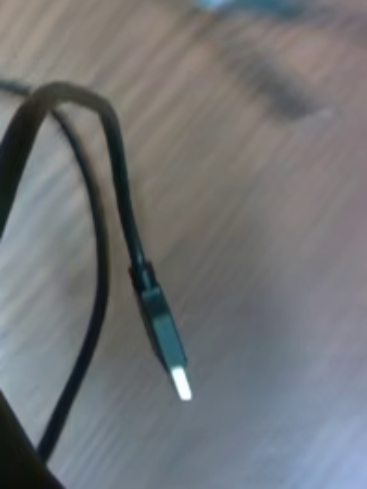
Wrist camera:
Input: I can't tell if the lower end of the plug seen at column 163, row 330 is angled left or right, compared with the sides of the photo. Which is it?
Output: right
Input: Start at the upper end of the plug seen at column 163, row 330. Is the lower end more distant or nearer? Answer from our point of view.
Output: more distant
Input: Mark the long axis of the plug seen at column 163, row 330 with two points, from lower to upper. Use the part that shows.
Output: column 188, row 400 and column 139, row 265
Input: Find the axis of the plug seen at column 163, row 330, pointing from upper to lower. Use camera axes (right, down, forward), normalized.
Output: x=0.32, y=0.94, z=0.11
